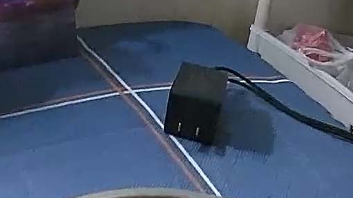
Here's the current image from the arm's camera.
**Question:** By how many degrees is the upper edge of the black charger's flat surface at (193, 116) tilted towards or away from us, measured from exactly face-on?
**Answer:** 28° towards

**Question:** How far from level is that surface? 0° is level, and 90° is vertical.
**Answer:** 88°

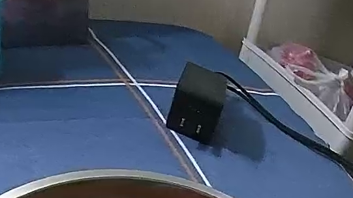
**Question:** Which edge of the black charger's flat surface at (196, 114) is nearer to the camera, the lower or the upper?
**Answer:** upper

